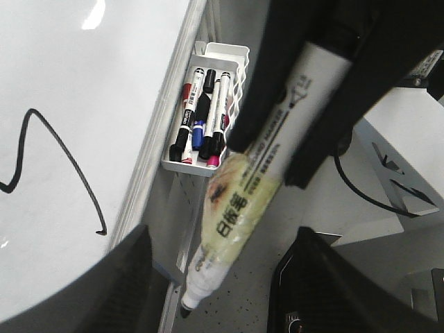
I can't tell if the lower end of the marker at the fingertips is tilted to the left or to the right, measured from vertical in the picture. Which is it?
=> Left
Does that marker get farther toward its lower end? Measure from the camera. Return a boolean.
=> True
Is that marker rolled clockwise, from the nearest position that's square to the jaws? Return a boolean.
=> True
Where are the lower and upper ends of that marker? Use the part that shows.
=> <179, 311> and <329, 50>
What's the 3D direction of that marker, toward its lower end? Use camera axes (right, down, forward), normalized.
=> [-0.40, 0.79, 0.47]
